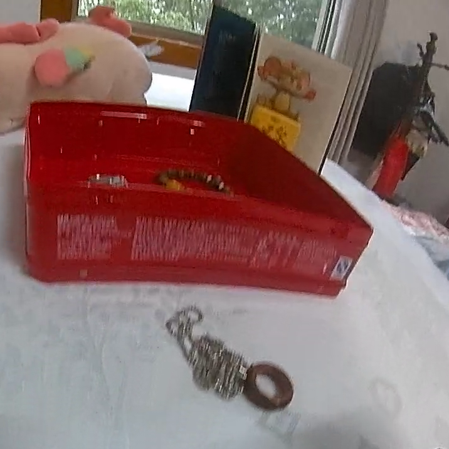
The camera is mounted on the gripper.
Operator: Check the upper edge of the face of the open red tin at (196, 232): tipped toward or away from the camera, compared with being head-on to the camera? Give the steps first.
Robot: Normal (right, down, forward): [0.35, 0.51, -0.79]
Result: toward
